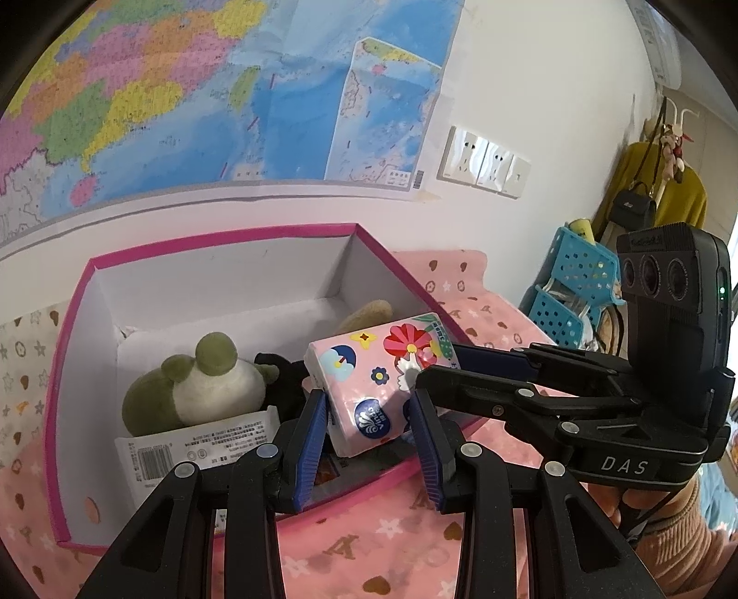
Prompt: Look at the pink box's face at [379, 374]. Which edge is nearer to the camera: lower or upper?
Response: The lower edge

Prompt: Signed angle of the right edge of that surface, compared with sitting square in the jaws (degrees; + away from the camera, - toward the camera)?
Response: 21

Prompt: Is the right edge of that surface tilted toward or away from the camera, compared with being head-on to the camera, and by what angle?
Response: Away from the camera by 24 deg

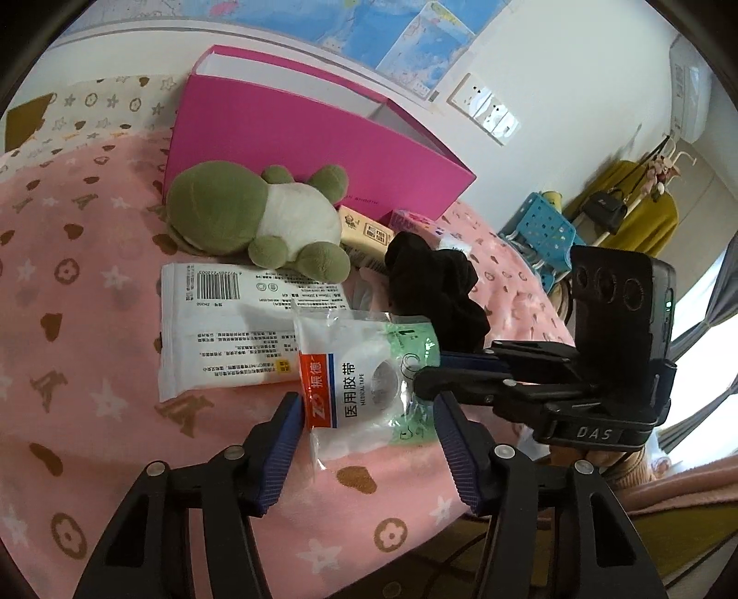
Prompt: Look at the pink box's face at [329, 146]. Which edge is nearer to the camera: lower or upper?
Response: The upper edge

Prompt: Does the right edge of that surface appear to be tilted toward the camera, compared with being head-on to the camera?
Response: Nope

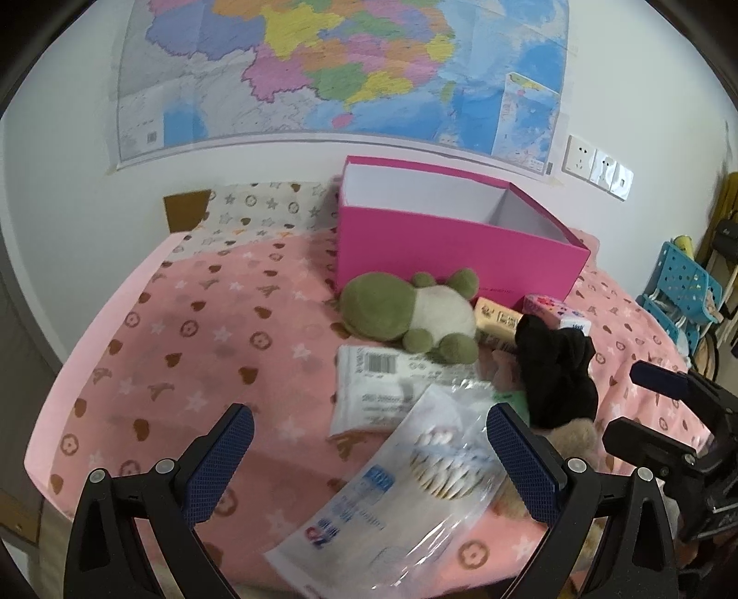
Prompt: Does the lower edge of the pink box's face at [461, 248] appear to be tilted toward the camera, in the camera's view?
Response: Nope

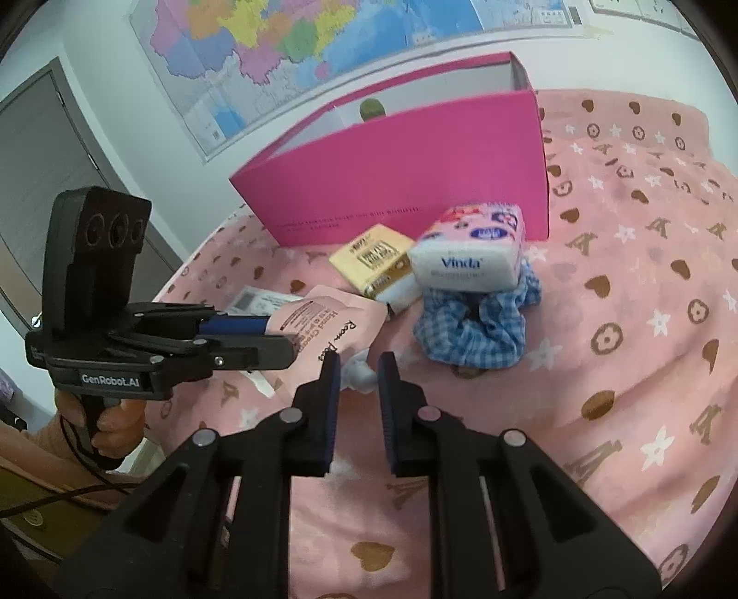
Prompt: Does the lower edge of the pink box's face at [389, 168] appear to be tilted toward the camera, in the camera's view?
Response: Nope

